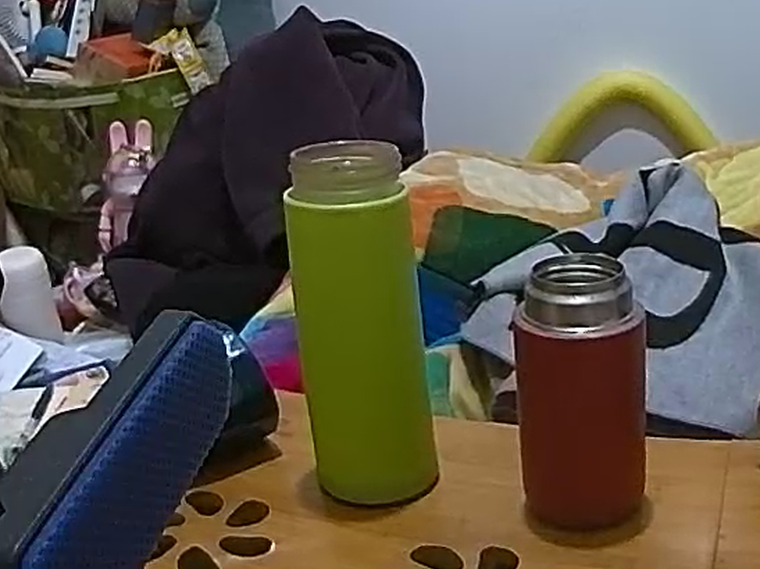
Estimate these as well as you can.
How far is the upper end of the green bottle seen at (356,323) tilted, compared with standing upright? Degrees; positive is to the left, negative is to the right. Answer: 1
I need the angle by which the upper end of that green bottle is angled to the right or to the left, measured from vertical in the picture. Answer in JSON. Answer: {"direction": "left", "degrees": 7}
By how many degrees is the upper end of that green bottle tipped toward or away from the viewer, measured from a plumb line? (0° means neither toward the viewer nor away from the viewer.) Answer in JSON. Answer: {"direction": "away", "degrees": 1}
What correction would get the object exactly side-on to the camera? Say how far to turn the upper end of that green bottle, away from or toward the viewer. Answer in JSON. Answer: {"turn": "away", "degrees": 23}
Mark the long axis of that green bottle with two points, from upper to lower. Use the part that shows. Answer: (337,141) and (384,504)
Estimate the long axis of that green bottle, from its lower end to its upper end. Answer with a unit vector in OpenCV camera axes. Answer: [-0.09, -0.94, -0.33]
